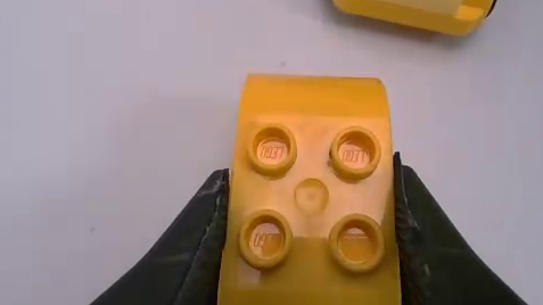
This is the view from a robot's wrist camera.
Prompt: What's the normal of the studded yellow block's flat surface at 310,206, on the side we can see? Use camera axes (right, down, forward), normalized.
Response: x=-0.09, y=-0.18, z=-0.98

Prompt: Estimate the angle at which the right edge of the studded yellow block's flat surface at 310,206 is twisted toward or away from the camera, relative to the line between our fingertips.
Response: 2 deg toward

